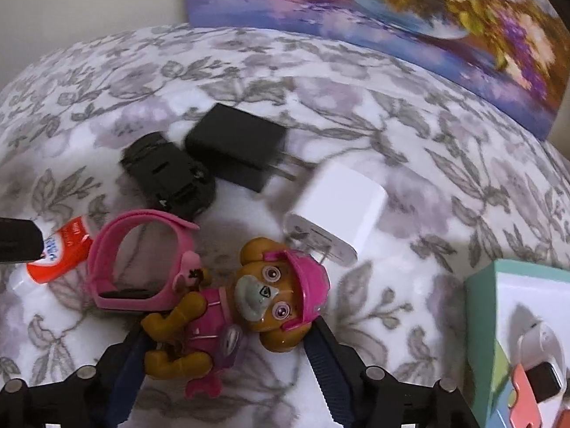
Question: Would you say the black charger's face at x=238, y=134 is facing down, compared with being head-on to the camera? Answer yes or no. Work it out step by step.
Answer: Normal (right, down, forward): (0.14, -0.45, -0.88)
Result: No.

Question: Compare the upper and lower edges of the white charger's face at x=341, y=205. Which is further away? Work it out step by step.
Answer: Normal (right, down, forward): (0.10, -0.48, -0.87)
Result: The upper edge.

